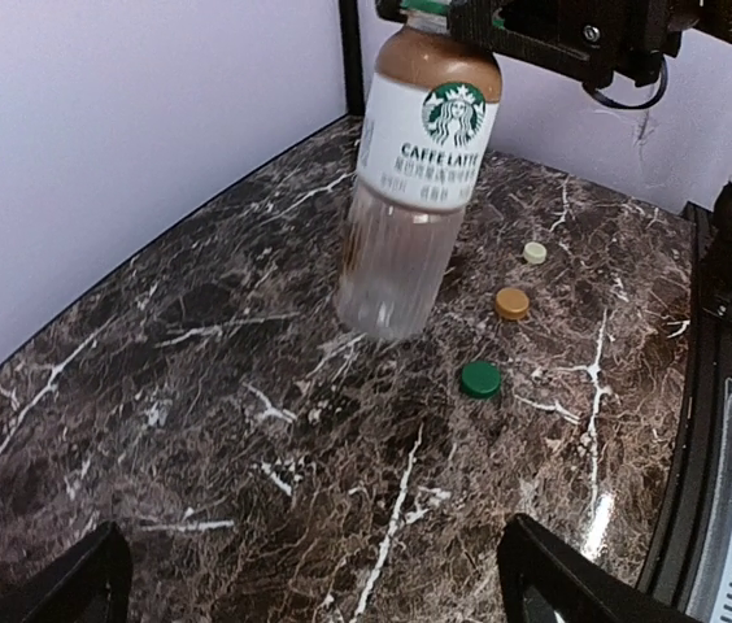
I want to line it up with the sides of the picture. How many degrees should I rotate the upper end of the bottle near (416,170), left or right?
Turn it 11 deg left.
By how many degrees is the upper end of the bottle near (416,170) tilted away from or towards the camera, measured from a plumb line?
5 deg away.
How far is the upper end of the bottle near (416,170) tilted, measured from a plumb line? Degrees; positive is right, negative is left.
9
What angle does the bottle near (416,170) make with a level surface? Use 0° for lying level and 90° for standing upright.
80 deg.
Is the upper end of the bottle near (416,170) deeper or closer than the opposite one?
Closer.
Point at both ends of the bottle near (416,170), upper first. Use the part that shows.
(446,0) and (378,338)
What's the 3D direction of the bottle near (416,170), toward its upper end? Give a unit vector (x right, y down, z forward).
(0.15, -0.73, -0.66)
